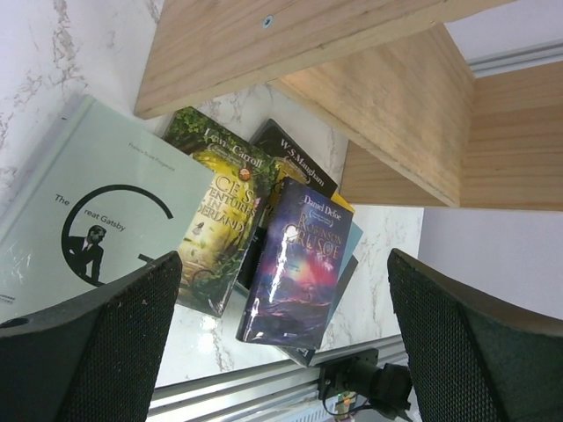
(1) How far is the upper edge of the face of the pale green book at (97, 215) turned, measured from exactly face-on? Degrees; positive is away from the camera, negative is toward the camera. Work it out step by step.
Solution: Normal (right, down, forward): x=0.55, y=-0.03, z=-0.83
Result: 1
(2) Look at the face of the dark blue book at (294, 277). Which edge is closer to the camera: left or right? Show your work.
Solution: Normal (right, down, forward): x=0.65, y=0.04, z=-0.76
Result: The left edge.
